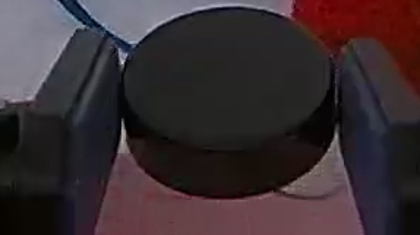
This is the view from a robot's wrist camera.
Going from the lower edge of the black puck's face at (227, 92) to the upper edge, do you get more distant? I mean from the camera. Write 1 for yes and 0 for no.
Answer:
1
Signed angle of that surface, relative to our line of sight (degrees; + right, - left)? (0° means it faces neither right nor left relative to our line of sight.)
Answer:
-3
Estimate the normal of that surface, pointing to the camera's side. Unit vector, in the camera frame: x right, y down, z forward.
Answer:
[-0.05, -0.70, -0.72]
